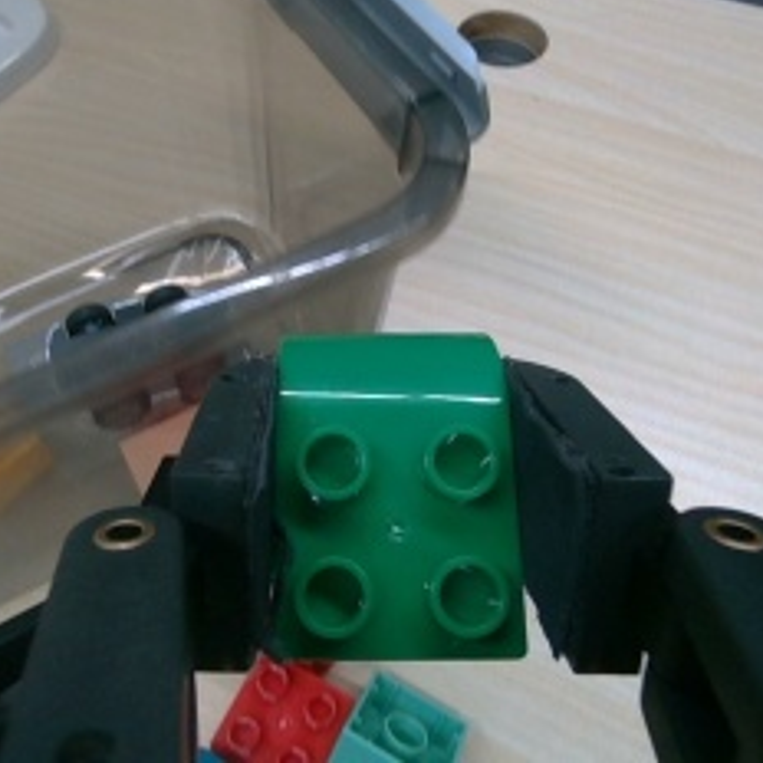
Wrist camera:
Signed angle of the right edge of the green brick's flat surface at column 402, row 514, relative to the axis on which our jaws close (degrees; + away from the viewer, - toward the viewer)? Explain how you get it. Normal (right, down, forward): (0.03, -0.16, -0.99)
Line between the fingertips: (1.00, 0.01, 0.08)
Result: -3
